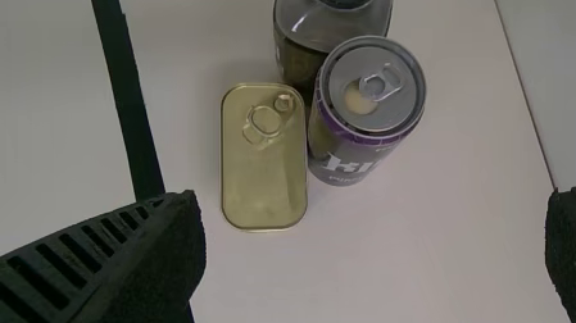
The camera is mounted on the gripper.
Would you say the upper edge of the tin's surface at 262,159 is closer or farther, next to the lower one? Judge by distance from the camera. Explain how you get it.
Normal (right, down, forward): (-0.03, -0.19, -0.98)
Result: farther

